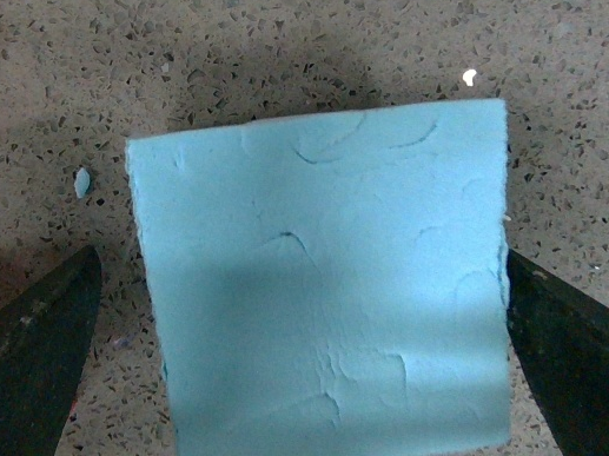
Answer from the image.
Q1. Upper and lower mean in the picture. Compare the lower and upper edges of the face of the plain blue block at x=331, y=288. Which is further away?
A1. lower

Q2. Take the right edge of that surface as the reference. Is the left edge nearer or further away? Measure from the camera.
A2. nearer

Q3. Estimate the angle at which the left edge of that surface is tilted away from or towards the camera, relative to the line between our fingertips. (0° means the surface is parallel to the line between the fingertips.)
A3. 4 degrees towards

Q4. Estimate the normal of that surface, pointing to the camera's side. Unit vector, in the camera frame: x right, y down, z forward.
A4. (0.19, 0.19, -0.96)

